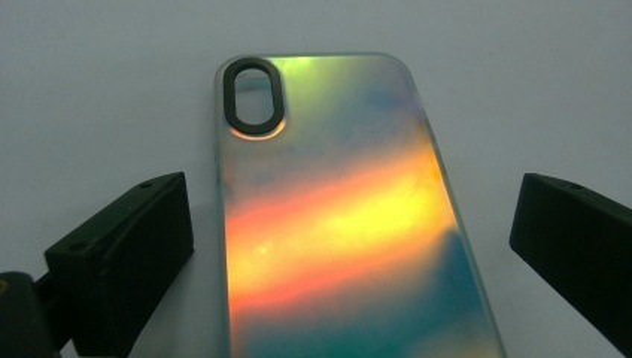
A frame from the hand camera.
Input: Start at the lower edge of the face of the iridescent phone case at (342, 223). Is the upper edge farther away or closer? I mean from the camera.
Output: farther away
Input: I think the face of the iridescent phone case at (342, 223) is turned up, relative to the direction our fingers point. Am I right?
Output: yes
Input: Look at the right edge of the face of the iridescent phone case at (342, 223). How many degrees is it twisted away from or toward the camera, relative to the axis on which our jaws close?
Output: 7 degrees away from the camera
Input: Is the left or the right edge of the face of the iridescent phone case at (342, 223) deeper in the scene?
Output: the right edge
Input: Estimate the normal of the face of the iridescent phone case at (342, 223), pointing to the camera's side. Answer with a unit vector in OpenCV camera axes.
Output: [0.13, -0.40, -0.91]
